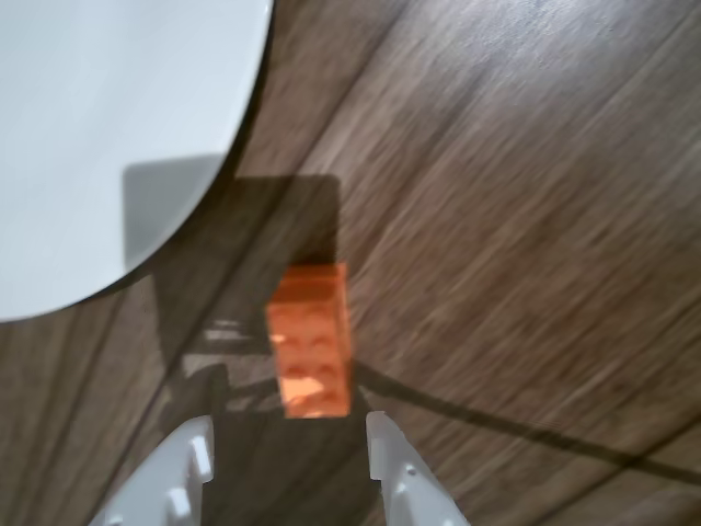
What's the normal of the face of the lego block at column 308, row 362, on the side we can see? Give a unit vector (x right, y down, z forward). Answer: x=-0.04, y=0.30, z=-0.95
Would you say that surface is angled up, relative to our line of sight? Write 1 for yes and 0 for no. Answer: 0
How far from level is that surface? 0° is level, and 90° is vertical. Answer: 2 degrees
